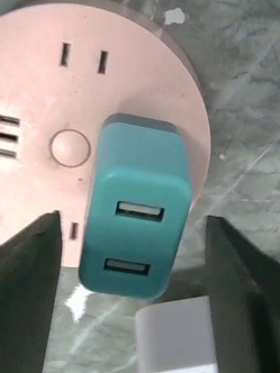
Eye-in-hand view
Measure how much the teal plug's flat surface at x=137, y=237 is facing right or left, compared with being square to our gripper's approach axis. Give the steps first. Normal (right, down, forward): x=0.01, y=0.45, z=-0.89
Fingers: x=0.02, y=-0.79, z=0.61
Result: Right by 2 deg.
